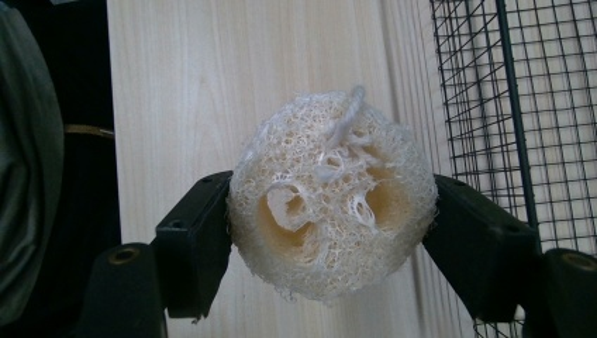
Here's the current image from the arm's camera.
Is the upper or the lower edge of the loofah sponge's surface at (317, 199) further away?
lower
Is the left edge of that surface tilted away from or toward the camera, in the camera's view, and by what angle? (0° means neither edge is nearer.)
toward by 5 deg
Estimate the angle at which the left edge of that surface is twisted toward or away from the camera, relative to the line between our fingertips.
toward by 1 deg
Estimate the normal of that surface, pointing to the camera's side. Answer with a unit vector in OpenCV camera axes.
(0.02, 0.18, -0.98)
